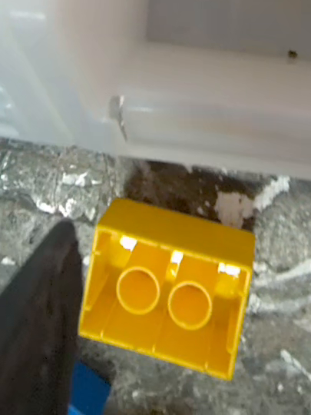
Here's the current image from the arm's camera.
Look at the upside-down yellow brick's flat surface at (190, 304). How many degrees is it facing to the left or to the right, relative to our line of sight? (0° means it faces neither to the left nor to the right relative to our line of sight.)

11° left.

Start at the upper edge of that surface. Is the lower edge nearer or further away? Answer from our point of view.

Further away.

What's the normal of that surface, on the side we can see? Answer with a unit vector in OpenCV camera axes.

(-0.23, 0.35, -0.91)

